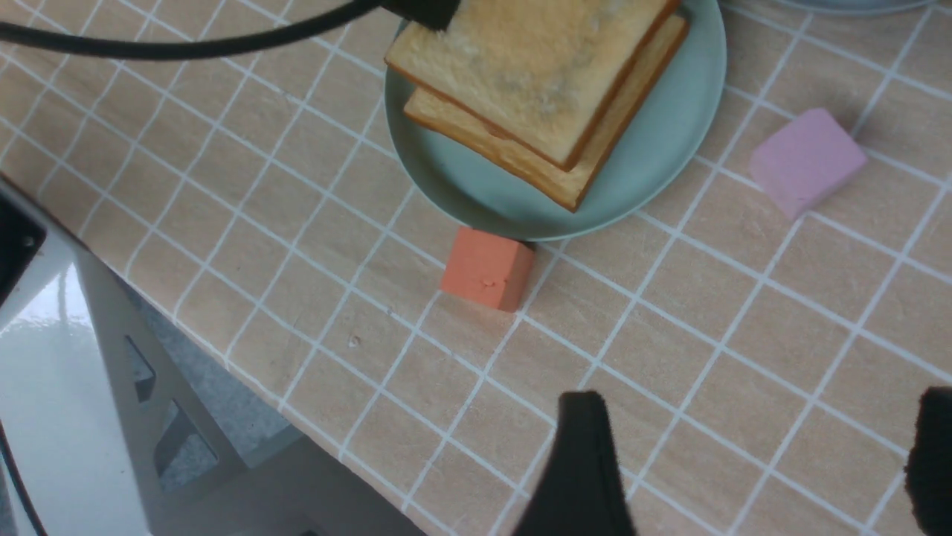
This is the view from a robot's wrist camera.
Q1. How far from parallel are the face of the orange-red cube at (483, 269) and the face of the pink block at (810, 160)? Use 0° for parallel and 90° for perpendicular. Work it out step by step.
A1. Normal (right, down, forward): x=-0.29, y=-0.11, z=-0.95
Other normal: x=-0.30, y=-0.16, z=-0.94
Result: 3°.

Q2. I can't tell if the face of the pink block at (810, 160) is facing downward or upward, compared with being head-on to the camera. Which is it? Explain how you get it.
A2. Normal (right, down, forward): x=-0.30, y=-0.16, z=-0.94
Result: Up.

